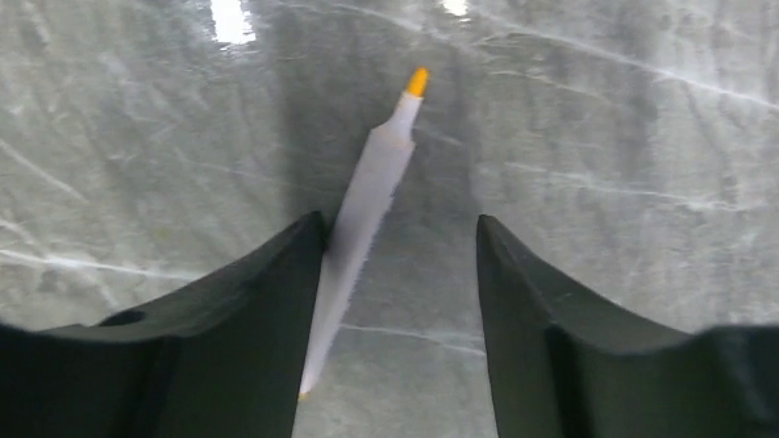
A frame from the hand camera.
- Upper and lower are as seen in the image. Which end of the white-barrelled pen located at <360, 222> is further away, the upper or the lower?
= the lower end
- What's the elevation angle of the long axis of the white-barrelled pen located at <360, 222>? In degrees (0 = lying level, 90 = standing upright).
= 0 degrees
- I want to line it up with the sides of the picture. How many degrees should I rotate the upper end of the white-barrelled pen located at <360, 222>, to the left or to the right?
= turn it 21 degrees to the left
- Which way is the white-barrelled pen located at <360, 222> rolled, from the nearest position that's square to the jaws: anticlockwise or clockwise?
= clockwise
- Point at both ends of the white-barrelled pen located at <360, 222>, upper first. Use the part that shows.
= <419, 67> and <297, 392>
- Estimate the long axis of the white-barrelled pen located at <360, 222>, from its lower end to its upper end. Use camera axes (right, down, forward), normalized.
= [0.33, -0.85, -0.41]
